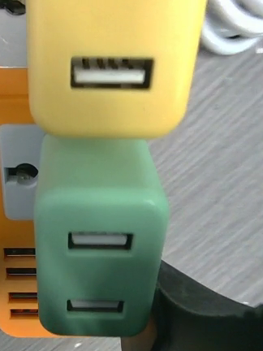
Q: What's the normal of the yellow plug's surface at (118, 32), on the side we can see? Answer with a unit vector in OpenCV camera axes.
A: (0.11, 0.38, -0.92)
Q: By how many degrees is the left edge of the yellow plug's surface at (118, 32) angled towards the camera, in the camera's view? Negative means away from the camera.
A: 4
